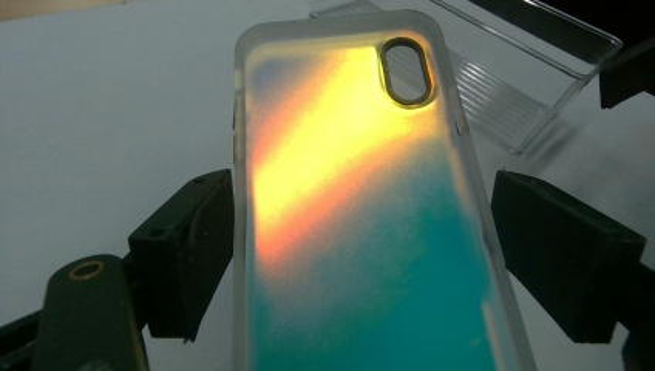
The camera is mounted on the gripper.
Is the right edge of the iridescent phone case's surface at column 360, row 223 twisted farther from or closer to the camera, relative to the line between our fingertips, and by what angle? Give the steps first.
Normal (right, down, forward): [-0.03, -0.34, -0.94]
Line between the fingertips: [1.00, 0.00, 0.00]
Result: 2° closer to the camera

